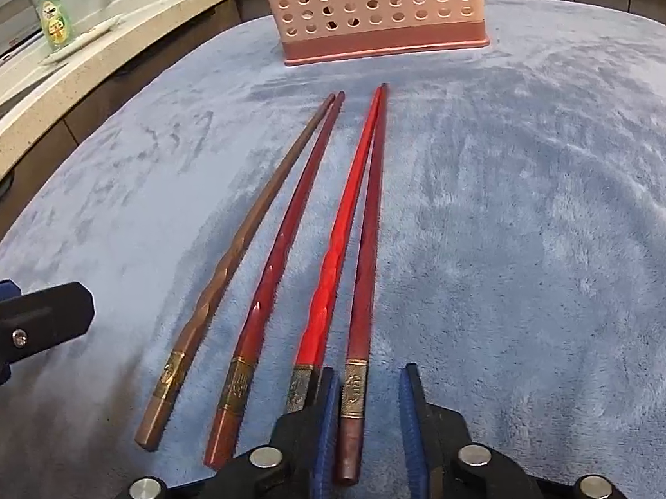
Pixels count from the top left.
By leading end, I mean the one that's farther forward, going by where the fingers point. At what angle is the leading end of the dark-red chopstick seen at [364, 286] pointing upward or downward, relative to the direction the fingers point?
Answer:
Up by 38 deg
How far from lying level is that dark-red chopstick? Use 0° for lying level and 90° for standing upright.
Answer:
1 deg
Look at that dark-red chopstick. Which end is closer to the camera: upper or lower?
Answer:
Lower
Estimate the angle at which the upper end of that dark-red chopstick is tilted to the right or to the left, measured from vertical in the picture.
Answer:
Right by 5 deg
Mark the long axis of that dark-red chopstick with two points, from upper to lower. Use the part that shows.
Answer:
[383, 86] and [347, 485]
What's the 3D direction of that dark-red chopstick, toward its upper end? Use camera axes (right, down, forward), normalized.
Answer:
(0.12, -0.74, 0.66)
